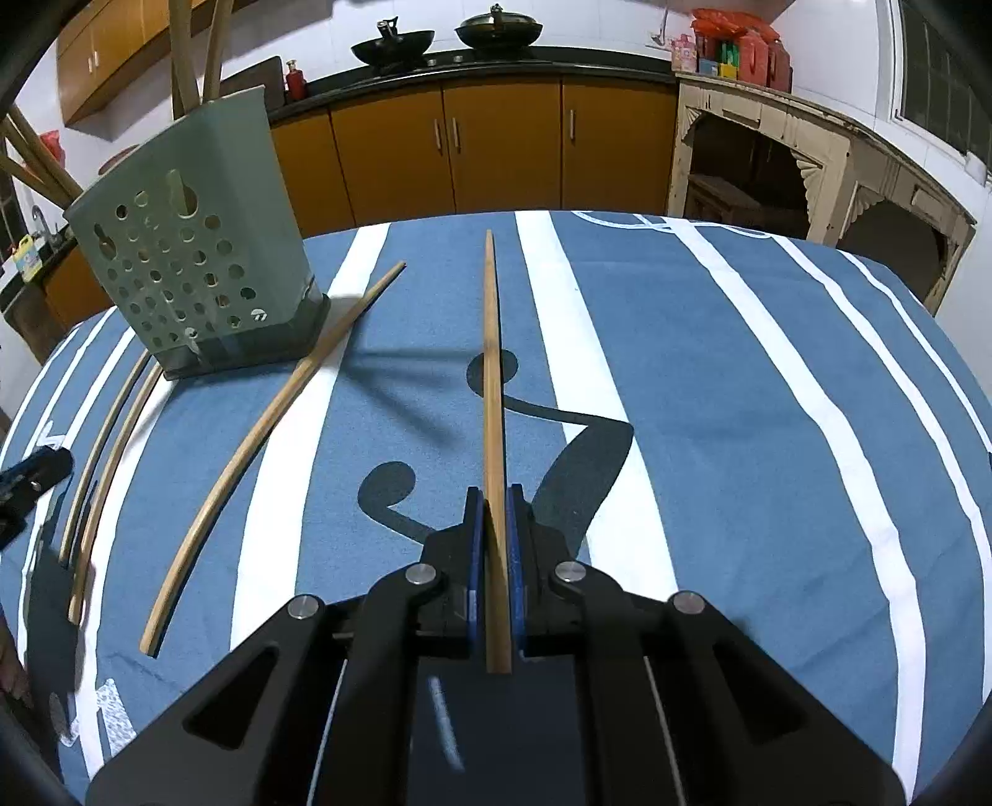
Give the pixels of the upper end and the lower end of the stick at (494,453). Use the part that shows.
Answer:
(490,230) and (499,673)
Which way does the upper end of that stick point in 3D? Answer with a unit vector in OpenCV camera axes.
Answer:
x=-0.02, y=-0.73, z=0.69
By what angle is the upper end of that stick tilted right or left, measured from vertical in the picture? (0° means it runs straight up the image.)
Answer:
1 degree left
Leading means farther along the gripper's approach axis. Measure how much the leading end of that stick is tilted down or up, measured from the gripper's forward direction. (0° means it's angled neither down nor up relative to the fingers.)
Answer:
32 degrees up
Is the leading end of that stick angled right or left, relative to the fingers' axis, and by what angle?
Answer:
1 degree left
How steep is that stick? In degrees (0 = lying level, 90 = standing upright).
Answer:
4 degrees
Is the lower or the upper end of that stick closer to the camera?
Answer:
lower
